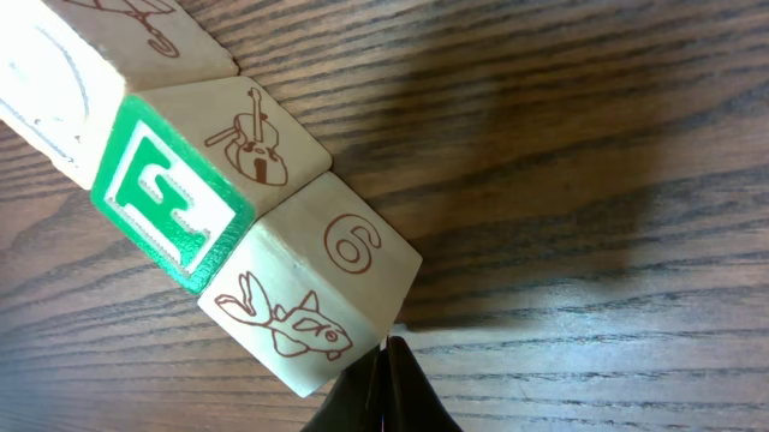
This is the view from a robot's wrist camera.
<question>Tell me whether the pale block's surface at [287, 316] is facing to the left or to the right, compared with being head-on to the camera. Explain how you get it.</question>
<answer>Normal (right, down, forward): x=-0.20, y=0.30, z=-0.93
Result: Left</answer>
